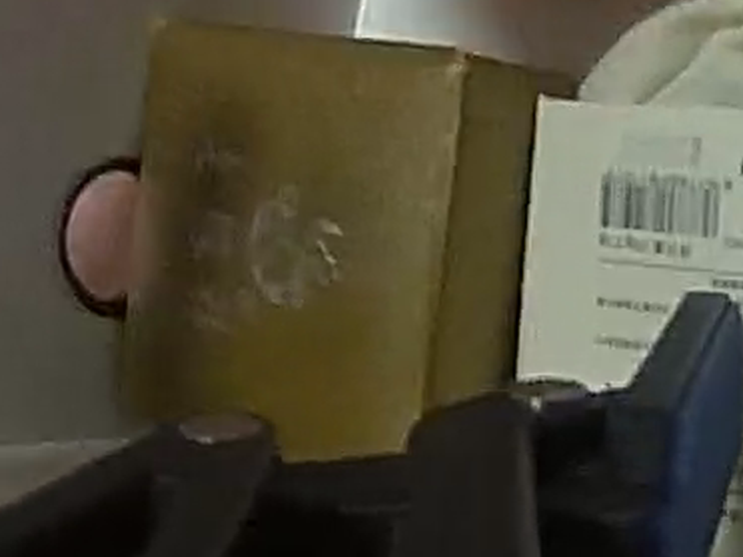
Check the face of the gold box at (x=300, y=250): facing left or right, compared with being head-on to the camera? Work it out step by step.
Normal (right, down, forward): [-0.61, 0.02, -0.79]
Result: Left

